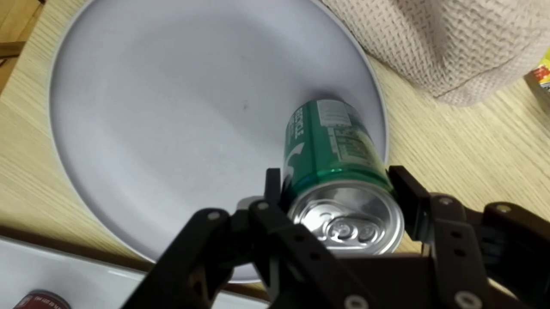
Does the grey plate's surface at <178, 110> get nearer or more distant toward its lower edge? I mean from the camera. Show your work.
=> Normal (right, down, forward): x=-0.10, y=0.41, z=-0.91
Result: More distant
